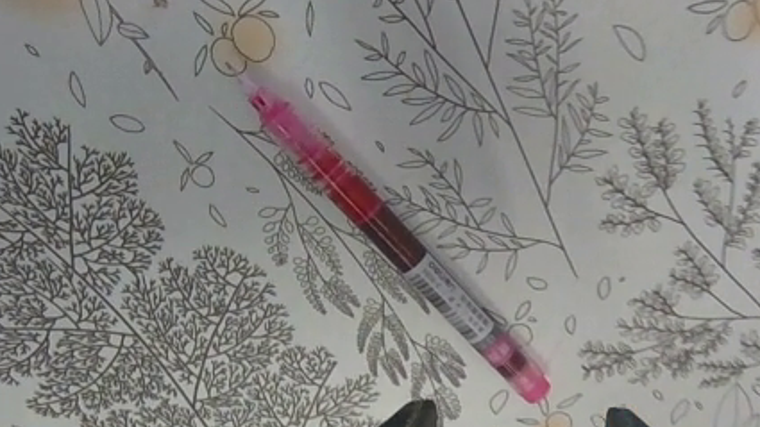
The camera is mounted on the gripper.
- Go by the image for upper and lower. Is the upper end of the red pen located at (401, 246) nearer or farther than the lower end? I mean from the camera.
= nearer
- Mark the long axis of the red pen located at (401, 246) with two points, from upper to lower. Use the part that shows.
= (239, 76) and (545, 397)
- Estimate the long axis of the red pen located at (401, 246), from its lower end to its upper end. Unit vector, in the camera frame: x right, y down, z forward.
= x=-0.67, y=-0.71, z=-0.20
